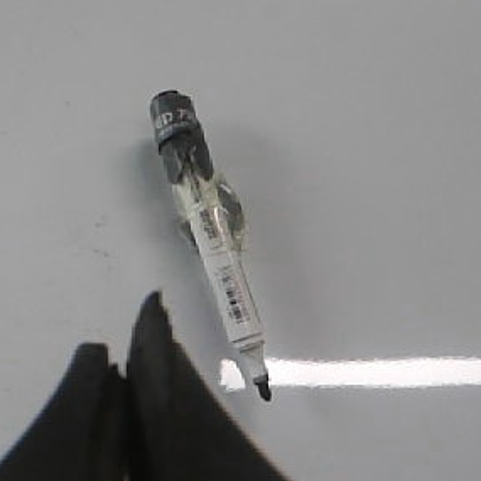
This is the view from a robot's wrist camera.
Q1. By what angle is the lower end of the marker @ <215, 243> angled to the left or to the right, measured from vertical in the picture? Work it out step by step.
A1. Ends: lower <266, 399>; upper <166, 91>
Result: 18° right

